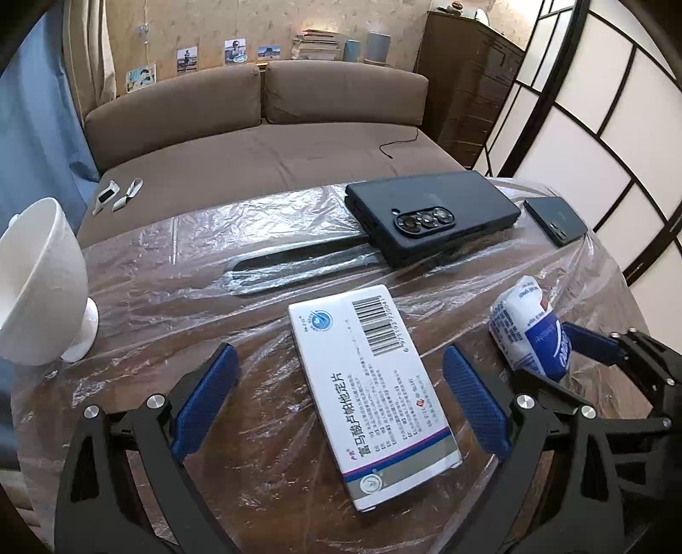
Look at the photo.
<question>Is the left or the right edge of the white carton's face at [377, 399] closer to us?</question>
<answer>left</answer>
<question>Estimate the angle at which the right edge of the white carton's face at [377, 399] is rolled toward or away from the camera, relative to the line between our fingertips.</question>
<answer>away by 6°</answer>
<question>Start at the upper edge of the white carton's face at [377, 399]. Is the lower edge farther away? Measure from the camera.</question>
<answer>no</answer>
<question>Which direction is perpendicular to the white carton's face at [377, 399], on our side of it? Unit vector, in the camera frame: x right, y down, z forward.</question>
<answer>[0.13, -0.58, -0.81]</answer>
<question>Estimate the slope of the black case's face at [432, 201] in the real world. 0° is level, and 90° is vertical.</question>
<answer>0°</answer>
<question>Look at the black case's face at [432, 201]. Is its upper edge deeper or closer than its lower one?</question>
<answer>deeper</answer>
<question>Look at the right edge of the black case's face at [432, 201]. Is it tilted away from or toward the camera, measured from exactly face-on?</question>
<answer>away</answer>
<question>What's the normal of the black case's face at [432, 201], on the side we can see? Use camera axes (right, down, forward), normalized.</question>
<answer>[0.14, -0.57, -0.81]</answer>
